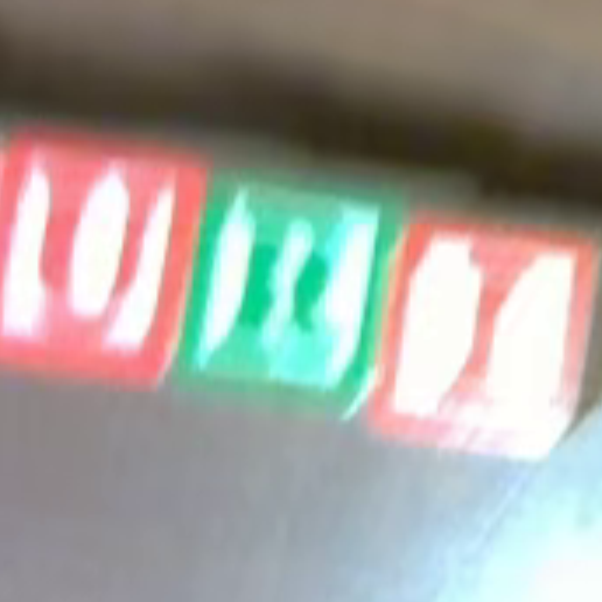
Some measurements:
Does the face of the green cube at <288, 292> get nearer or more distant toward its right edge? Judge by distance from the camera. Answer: nearer
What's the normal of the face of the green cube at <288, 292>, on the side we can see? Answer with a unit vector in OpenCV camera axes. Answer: [-0.47, 0.12, -0.87]
